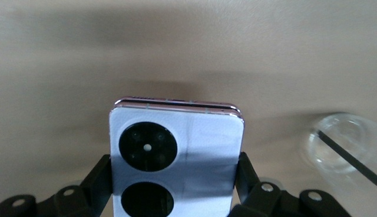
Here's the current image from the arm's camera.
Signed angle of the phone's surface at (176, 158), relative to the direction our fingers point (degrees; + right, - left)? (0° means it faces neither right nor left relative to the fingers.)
-1
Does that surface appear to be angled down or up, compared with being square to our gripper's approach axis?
down
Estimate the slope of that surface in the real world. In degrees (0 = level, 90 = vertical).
1°
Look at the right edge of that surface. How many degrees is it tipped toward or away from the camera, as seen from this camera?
4° toward
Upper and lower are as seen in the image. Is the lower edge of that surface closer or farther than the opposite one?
farther
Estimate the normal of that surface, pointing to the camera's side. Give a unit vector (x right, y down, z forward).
x=-0.01, y=0.40, z=-0.92
